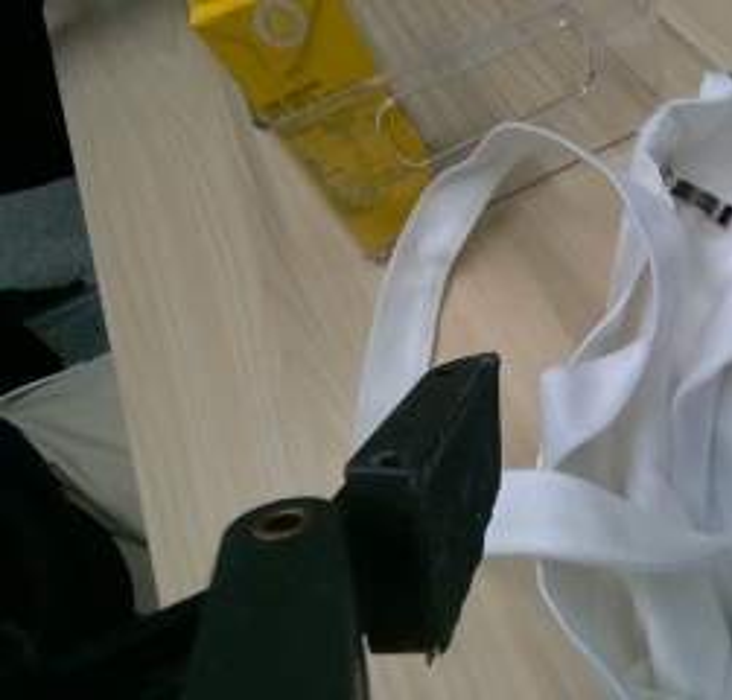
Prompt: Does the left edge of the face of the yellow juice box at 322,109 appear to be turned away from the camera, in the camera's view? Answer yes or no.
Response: no

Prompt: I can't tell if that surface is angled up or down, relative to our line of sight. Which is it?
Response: down

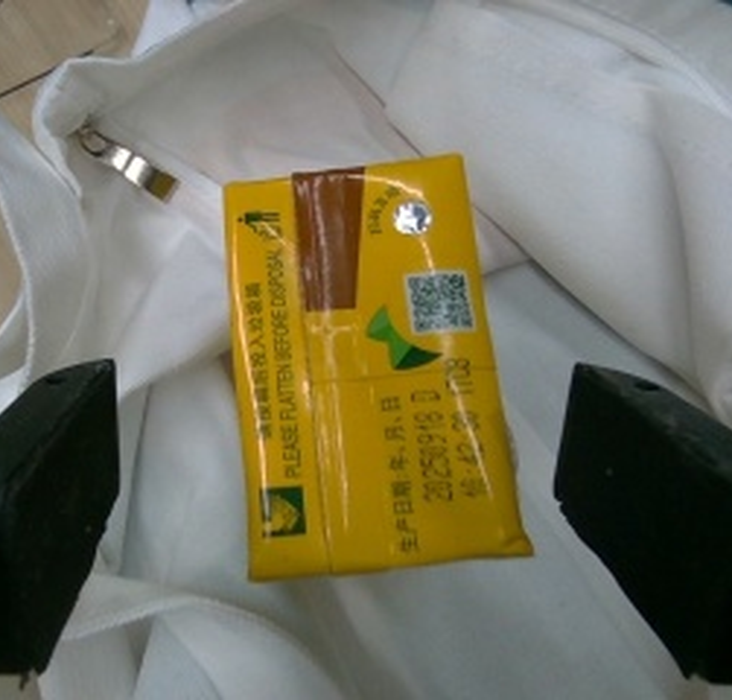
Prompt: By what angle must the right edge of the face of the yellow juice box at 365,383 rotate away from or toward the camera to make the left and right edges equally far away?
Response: turn it 4° toward the camera

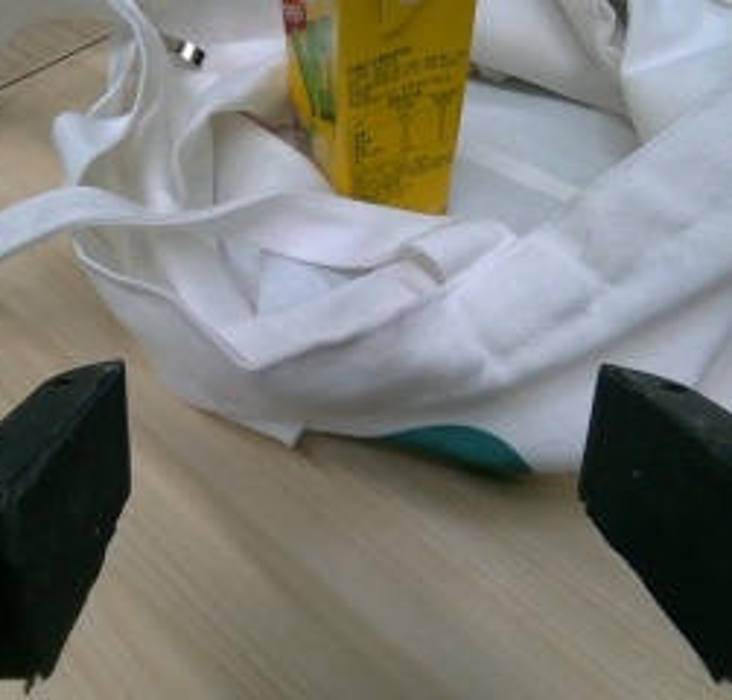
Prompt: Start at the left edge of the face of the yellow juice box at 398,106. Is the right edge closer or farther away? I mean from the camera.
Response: farther away

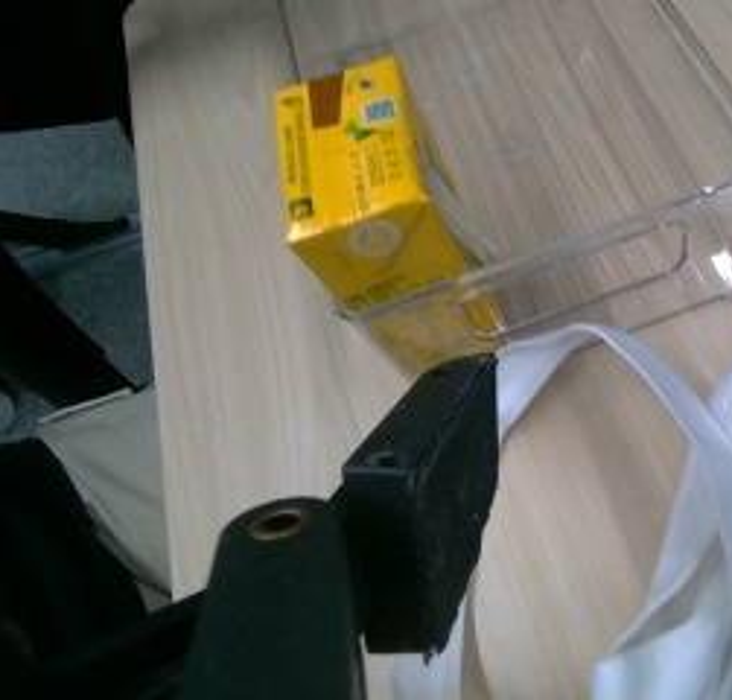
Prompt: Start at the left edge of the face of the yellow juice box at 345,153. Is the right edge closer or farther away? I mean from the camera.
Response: closer

